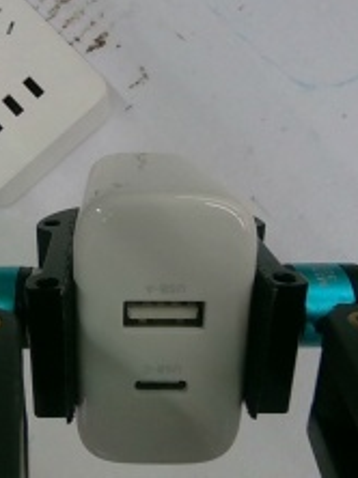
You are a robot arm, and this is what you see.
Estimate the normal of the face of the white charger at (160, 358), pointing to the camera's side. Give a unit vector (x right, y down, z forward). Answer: [0.14, 0.30, -0.94]
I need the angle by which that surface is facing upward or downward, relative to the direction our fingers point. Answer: 3 deg up.
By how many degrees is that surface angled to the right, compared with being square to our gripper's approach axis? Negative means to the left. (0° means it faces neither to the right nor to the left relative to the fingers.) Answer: -2
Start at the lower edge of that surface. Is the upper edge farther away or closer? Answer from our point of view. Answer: Closer.
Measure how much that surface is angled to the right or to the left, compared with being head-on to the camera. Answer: 7 deg right.
